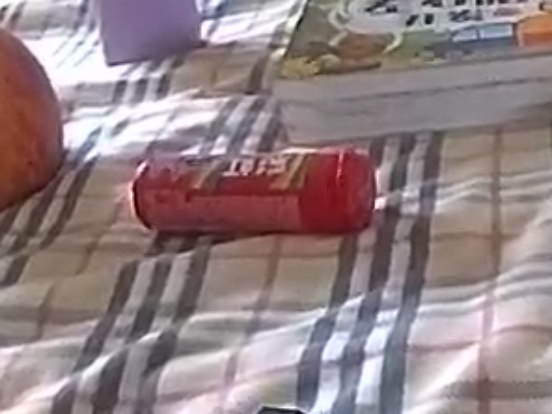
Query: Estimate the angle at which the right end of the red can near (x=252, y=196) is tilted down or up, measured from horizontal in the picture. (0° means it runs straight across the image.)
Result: 1° up
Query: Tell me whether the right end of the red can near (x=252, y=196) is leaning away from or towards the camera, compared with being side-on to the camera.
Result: towards
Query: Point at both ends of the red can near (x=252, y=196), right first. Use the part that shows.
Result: (x=376, y=193) and (x=129, y=198)
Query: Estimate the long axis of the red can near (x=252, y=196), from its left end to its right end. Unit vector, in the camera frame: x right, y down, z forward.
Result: x=0.94, y=-0.02, z=-0.34
